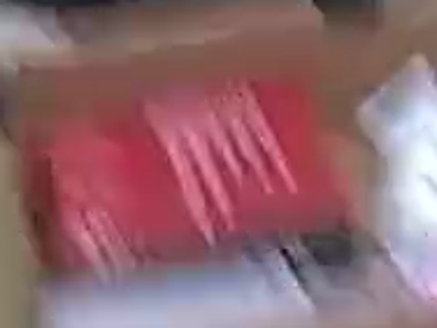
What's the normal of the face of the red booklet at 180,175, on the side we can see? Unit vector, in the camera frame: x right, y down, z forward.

x=-0.14, y=-0.83, z=-0.53

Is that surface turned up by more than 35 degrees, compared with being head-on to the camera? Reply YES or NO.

YES

